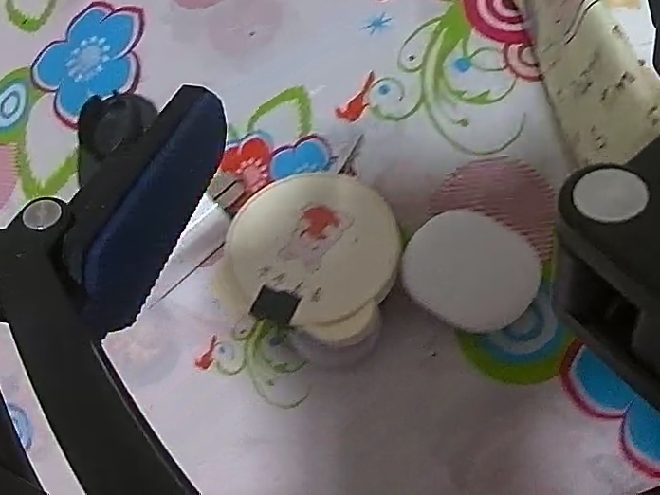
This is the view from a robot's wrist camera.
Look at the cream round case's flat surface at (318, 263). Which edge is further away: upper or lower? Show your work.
Normal (right, down, forward): [-0.23, -0.42, -0.87]
Result: Upper.

